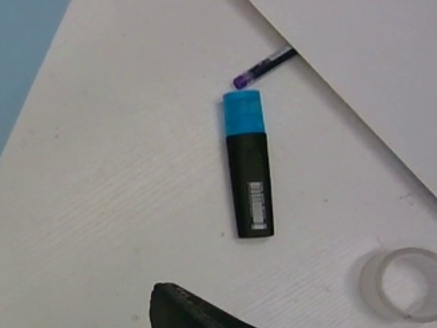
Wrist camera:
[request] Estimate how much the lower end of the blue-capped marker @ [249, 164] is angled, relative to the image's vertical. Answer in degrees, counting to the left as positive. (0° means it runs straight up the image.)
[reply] -6
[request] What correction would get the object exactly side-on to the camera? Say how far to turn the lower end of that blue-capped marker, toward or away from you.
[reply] Turn it away from me by 12°
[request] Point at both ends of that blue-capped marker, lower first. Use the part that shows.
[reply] [257, 237] and [240, 90]
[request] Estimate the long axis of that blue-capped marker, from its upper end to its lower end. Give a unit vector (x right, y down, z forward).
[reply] (0.12, 0.97, -0.21)
